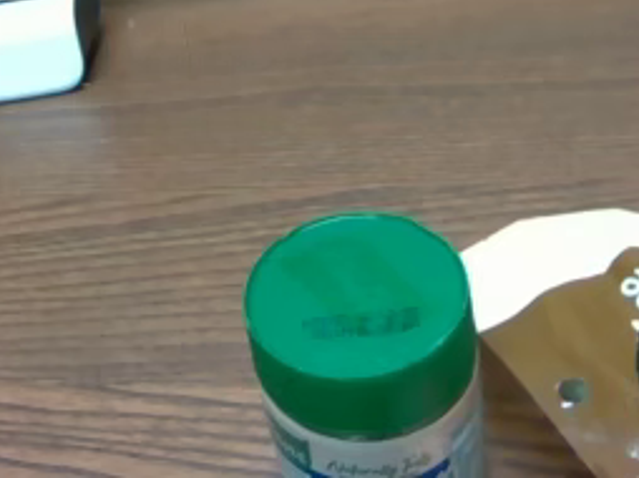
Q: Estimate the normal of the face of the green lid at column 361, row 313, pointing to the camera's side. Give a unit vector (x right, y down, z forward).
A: (-0.11, -0.70, -0.71)
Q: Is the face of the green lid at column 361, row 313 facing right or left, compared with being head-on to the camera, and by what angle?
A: 6° left
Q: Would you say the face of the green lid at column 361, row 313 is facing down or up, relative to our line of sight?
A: up
